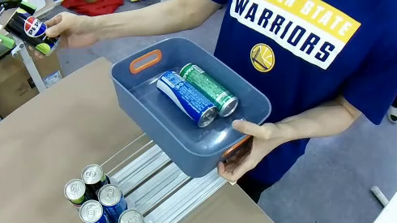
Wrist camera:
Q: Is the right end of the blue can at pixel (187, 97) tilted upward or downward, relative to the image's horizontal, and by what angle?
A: 38° downward.
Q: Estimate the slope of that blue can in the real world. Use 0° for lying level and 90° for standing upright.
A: 1°.
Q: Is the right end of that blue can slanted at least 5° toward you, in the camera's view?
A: Yes.
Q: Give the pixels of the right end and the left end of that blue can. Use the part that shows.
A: (213, 119) and (160, 77)
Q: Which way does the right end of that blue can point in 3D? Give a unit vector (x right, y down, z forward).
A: x=0.70, y=0.58, z=-0.42
